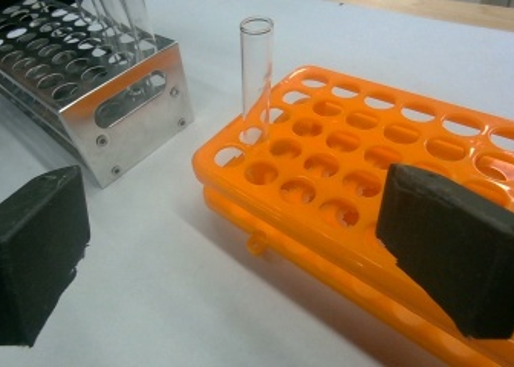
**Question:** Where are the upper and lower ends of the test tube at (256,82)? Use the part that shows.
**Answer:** (256,17) and (255,141)

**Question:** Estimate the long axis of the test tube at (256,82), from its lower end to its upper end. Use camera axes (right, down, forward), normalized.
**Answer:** (0.02, -0.65, -0.76)

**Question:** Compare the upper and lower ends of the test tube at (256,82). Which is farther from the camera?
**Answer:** Lower.

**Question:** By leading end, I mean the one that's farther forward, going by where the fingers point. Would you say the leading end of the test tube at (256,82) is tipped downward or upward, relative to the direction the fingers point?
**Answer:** Down.

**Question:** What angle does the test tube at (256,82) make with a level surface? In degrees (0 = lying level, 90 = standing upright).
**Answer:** 87 degrees.

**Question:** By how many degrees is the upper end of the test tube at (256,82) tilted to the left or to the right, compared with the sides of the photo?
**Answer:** 1 degree right.

